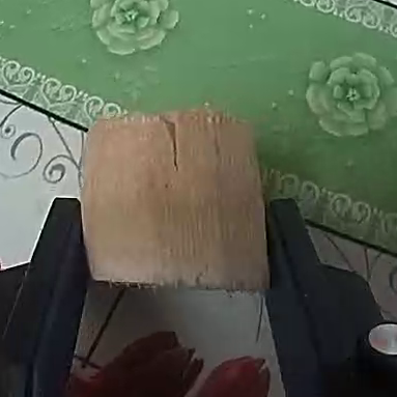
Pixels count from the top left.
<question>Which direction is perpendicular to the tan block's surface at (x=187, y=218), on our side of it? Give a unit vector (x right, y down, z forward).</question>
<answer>[0.11, -0.15, -0.98]</answer>
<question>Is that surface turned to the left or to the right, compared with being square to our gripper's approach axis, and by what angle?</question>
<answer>To the right by 4°</answer>
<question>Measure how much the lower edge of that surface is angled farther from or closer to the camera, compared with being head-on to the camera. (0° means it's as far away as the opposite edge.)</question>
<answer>Closer to the camera by 7°</answer>
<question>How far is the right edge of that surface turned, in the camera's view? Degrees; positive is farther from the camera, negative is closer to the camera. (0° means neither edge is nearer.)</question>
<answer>5</answer>
